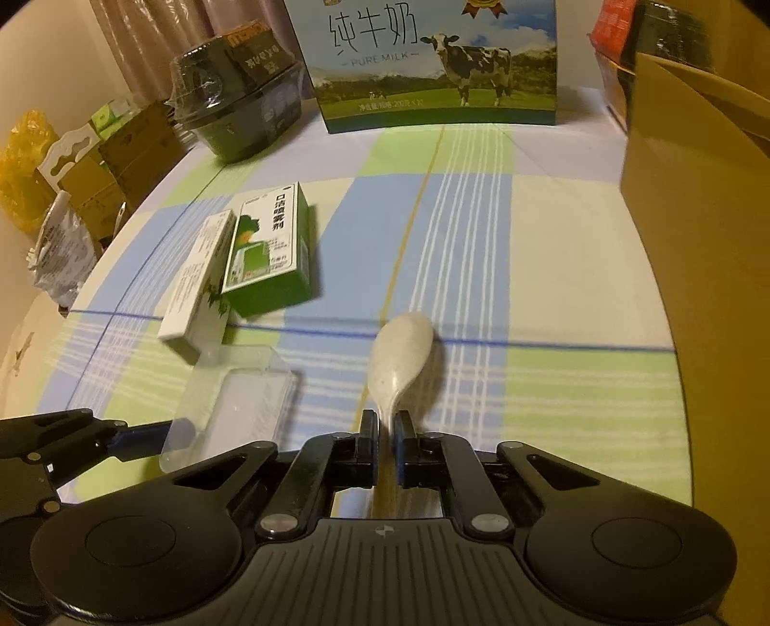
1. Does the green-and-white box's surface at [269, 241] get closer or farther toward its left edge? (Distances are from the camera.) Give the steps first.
Normal (right, down, forward): (-0.18, -0.60, -0.78)
Result: farther
